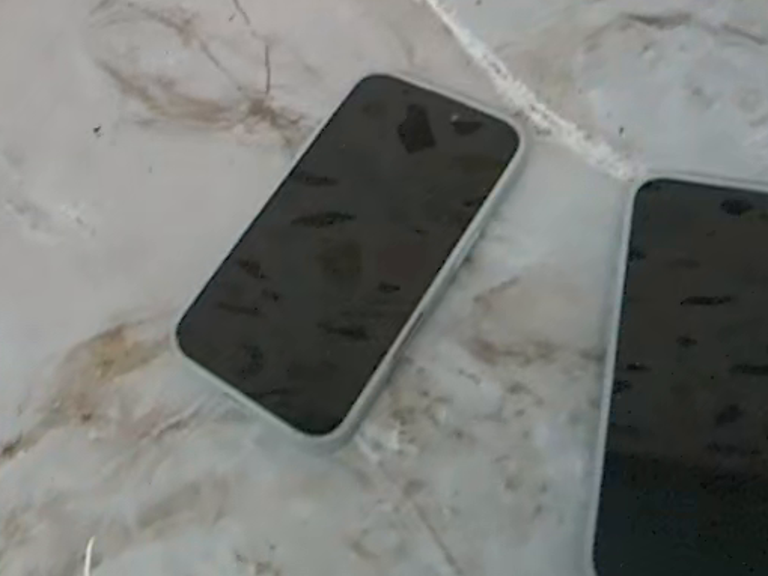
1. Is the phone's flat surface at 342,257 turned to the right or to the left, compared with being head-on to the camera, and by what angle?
Left by 4 deg
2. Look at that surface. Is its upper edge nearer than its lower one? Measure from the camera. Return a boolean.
False
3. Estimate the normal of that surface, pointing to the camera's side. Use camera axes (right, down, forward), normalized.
(-0.02, -0.50, -0.86)
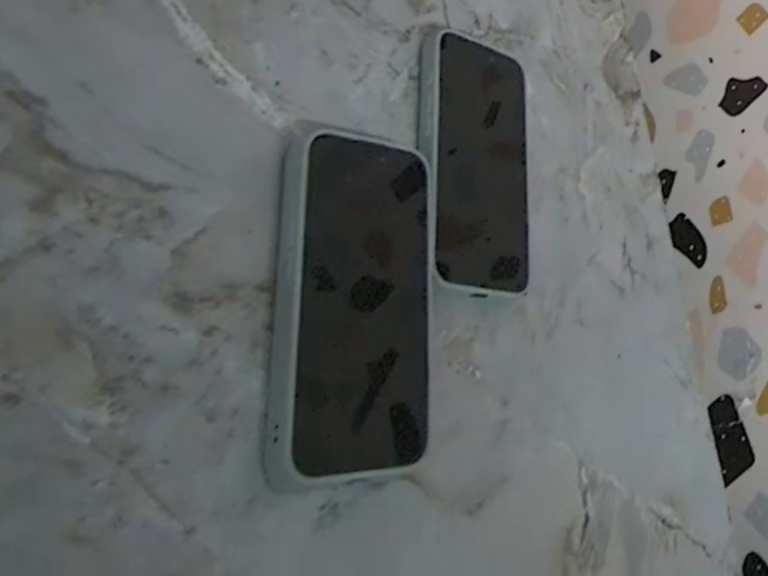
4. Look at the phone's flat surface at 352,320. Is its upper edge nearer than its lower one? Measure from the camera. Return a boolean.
False
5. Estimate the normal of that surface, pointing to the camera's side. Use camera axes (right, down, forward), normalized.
(0.71, -0.29, -0.64)
